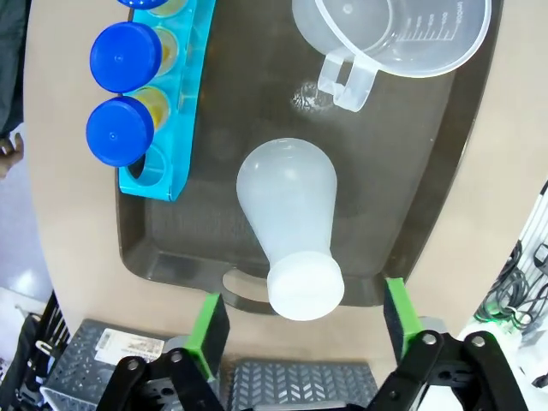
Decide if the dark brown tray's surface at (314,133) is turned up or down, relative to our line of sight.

down

